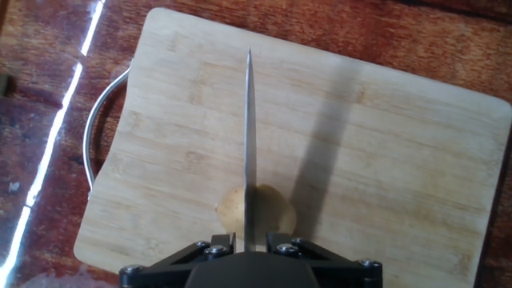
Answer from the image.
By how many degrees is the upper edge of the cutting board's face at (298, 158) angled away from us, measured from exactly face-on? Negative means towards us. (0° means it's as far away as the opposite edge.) 2
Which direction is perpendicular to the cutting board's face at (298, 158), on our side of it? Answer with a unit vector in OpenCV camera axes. (-0.03, -0.07, -1.00)
